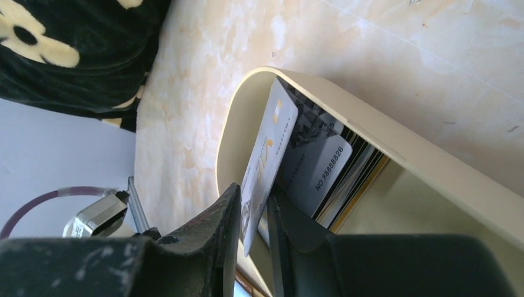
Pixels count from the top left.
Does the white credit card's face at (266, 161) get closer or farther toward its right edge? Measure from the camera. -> closer
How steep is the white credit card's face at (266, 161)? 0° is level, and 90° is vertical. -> 20°
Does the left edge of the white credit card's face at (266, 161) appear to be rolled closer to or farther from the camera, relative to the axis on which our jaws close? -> farther
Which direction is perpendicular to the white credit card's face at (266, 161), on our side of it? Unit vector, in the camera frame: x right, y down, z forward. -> x=-0.93, y=-0.17, z=-0.33
